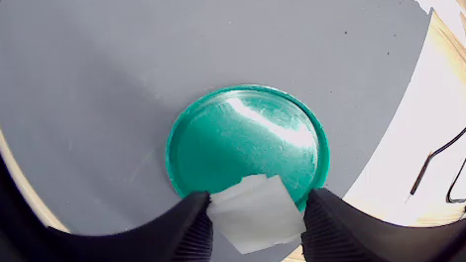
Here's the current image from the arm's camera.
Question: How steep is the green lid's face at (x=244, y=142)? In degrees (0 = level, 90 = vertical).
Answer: 1°

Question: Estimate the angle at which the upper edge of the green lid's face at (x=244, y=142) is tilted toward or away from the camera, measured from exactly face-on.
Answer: Toward by 12°

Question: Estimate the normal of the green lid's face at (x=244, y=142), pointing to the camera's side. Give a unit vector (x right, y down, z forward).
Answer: (-0.01, 0.17, -0.99)

